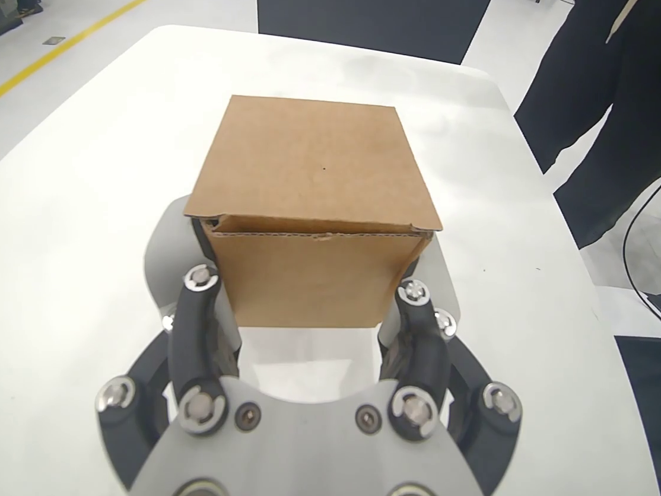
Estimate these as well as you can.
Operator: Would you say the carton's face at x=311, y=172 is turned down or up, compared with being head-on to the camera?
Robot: up
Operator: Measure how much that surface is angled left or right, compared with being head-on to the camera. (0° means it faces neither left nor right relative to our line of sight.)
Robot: right by 5°
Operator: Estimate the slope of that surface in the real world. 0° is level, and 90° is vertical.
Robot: 5°
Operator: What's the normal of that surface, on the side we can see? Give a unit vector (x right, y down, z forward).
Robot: x=0.11, y=-0.58, z=-0.81
